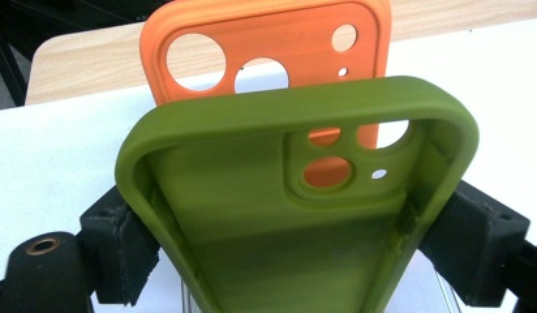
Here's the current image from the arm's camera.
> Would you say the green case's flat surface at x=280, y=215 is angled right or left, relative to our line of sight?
Right.
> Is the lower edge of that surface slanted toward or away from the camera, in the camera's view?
Away from the camera.
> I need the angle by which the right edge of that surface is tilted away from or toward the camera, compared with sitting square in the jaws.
4° away from the camera.
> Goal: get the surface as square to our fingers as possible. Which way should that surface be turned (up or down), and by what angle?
Turn it 18° up.
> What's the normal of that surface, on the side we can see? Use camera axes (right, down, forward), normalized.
[0.08, 0.58, -0.81]
